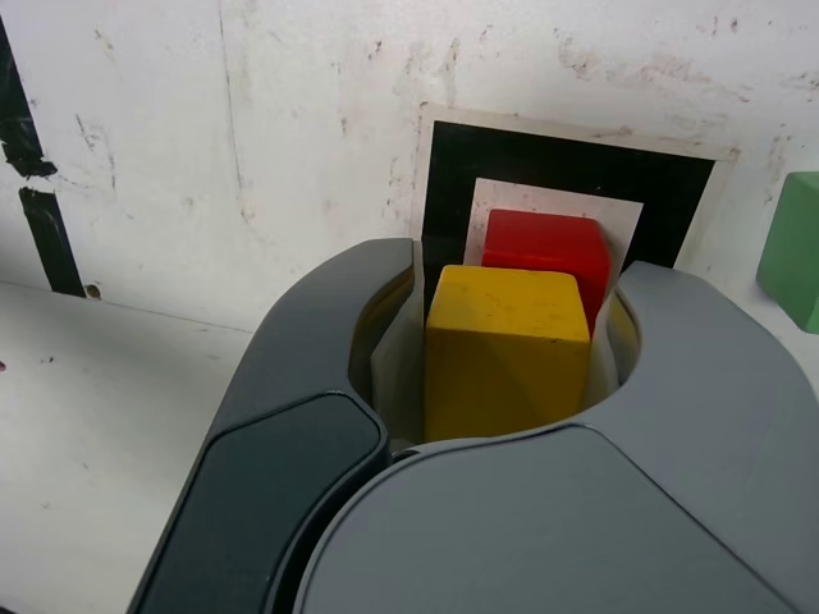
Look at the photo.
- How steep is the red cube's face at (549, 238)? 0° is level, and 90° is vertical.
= 88 degrees
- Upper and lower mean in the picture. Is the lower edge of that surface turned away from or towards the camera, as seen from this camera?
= towards
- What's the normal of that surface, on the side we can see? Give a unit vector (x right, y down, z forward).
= x=0.03, y=-0.85, z=-0.53
